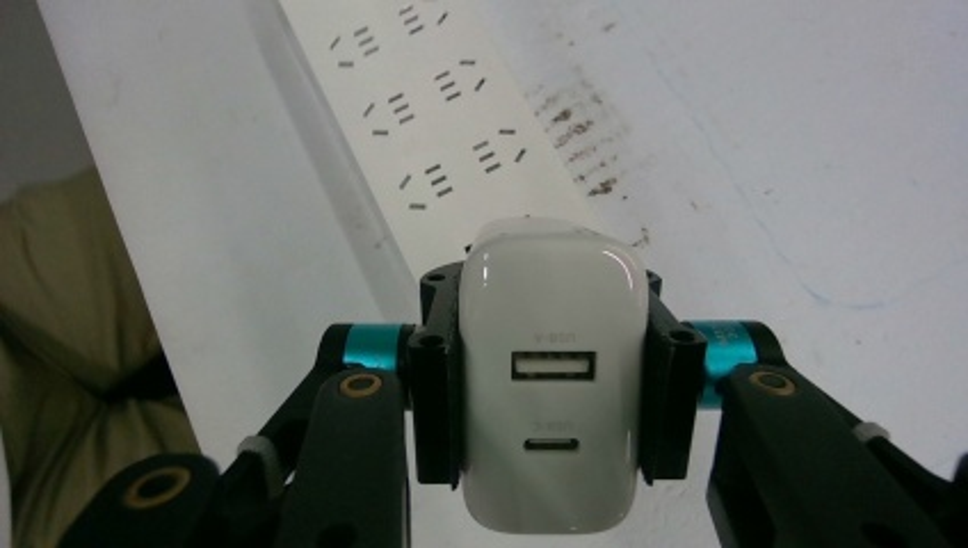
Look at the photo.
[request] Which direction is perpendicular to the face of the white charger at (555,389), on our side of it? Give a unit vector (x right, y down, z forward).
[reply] (0.00, 0.14, -0.99)
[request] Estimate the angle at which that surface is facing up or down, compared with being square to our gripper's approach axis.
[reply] up by 10°
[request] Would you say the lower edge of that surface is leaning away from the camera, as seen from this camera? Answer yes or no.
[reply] yes
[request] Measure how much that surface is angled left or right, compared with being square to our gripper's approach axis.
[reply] left by 1°
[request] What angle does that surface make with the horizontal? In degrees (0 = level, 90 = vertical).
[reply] 19°
